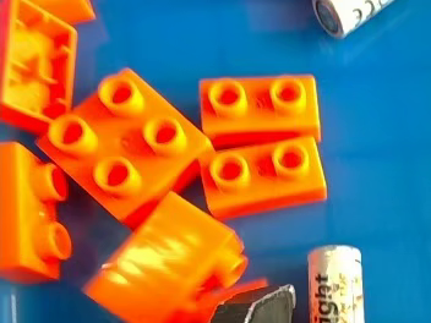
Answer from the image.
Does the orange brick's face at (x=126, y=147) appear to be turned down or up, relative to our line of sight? up
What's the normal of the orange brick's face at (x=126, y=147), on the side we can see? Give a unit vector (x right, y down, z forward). x=-0.18, y=-0.45, z=-0.88
